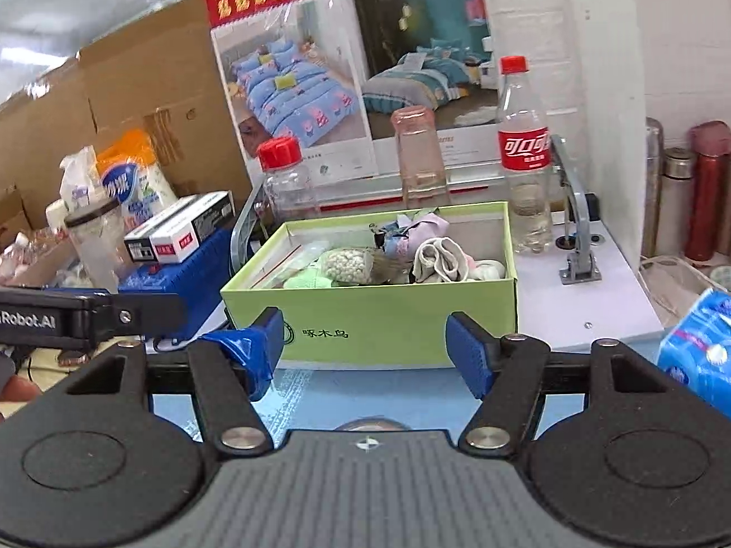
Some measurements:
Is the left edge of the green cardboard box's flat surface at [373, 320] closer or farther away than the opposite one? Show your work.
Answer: Normal (right, down, forward): (-0.25, 0.54, -0.81)
Result: Farther away
